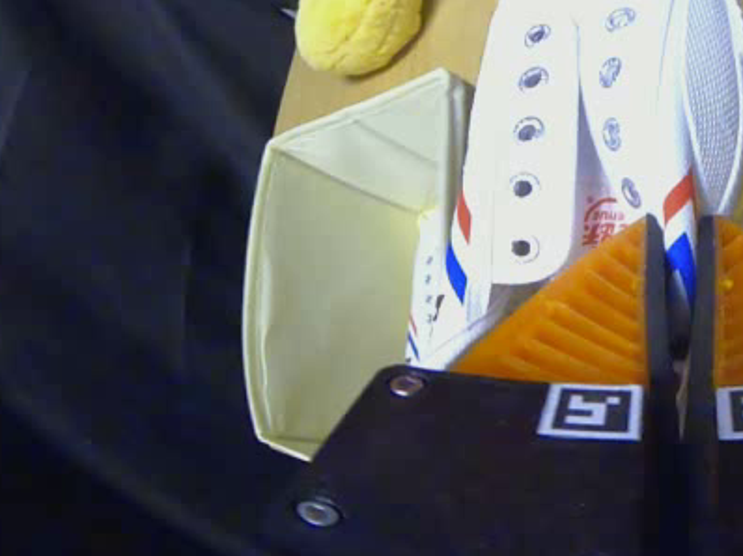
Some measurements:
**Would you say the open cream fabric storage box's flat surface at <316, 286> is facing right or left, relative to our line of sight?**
Right.

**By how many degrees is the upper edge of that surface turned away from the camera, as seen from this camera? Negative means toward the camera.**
3

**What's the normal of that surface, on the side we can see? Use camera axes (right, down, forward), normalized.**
(0.63, -0.08, -0.77)

